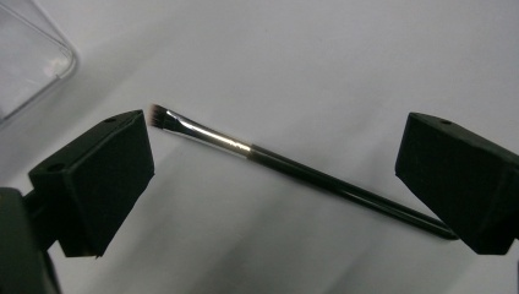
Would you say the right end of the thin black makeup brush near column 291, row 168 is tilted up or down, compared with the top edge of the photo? down
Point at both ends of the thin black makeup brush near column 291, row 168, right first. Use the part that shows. column 458, row 234 and column 149, row 113
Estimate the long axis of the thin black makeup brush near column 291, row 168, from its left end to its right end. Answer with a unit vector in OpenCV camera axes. [0.93, 0.36, -0.03]
